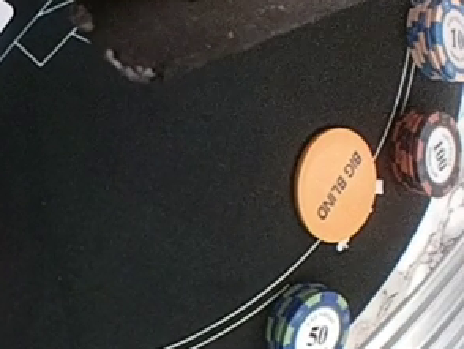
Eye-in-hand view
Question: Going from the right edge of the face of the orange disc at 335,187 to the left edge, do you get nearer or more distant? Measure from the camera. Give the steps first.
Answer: Normal (right, down, forward): (0.54, 0.10, -0.84)
Result: nearer

